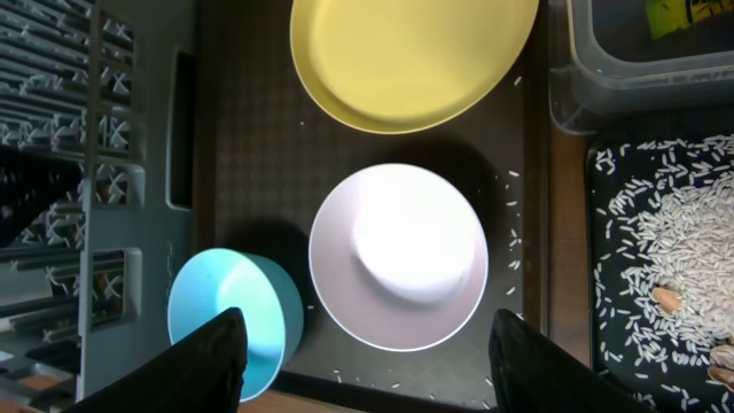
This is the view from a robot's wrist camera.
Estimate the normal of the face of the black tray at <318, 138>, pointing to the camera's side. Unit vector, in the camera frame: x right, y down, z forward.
(-0.39, -0.01, -0.92)

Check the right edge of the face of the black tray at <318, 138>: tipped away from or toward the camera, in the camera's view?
Toward the camera

